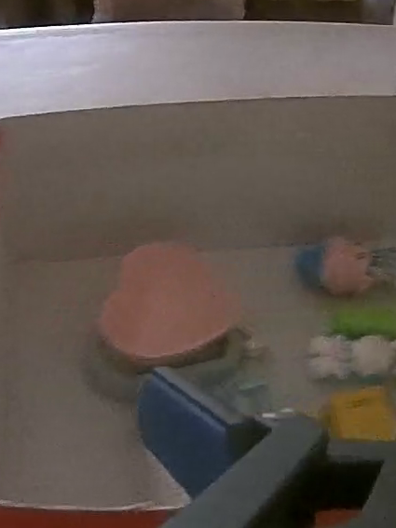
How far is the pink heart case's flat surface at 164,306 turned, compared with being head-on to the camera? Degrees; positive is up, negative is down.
38

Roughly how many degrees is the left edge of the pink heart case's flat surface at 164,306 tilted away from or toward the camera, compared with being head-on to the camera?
Toward the camera by 4°

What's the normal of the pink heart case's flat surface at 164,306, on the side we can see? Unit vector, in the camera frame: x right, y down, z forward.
[0.09, -0.66, -0.74]

